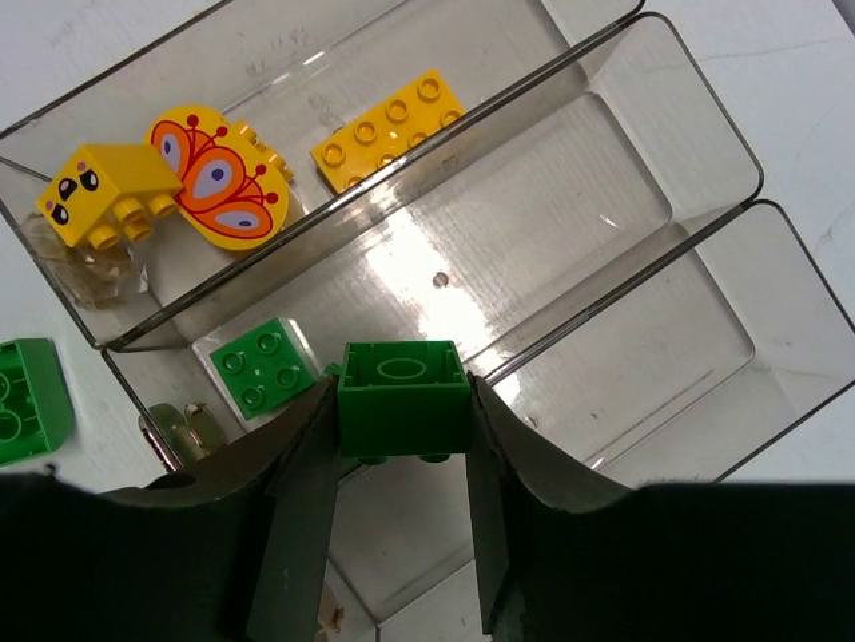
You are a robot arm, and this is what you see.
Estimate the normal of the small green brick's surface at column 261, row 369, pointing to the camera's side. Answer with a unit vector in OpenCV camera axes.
(0.11, -0.03, -0.99)

